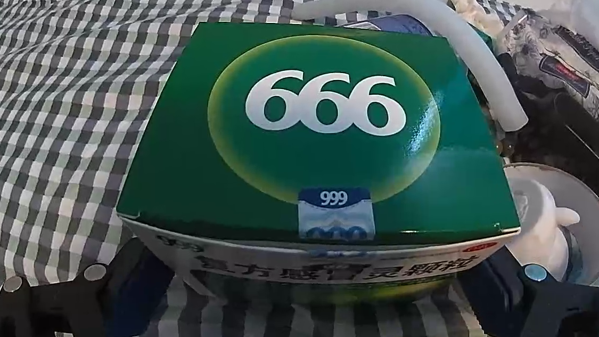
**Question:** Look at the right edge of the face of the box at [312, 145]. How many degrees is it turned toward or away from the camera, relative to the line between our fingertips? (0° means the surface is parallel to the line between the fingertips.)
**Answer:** away from the camera by 1 degree

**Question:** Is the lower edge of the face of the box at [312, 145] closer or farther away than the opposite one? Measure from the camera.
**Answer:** closer

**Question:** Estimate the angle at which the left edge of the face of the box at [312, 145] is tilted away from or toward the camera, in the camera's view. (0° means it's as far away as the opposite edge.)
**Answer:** toward the camera by 2 degrees

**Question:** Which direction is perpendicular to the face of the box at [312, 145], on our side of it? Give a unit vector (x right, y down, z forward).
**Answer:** [0.00, -0.50, -0.87]

